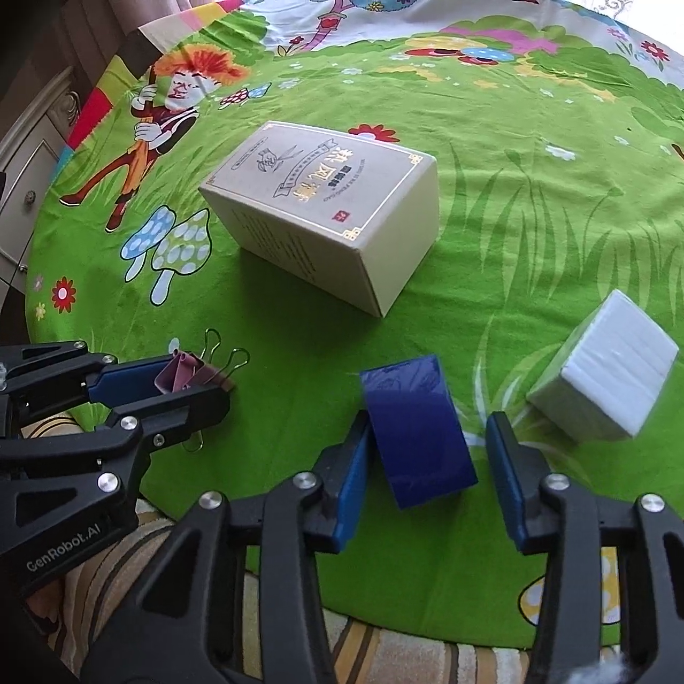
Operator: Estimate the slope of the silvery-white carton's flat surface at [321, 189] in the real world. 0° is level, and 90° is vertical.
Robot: 1°.
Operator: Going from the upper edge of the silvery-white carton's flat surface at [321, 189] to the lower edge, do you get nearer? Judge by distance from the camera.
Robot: Yes.
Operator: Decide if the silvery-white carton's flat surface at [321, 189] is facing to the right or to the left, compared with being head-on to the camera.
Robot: To the left.
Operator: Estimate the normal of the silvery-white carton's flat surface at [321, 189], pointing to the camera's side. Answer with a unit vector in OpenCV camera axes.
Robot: (-0.27, -0.30, -0.92)
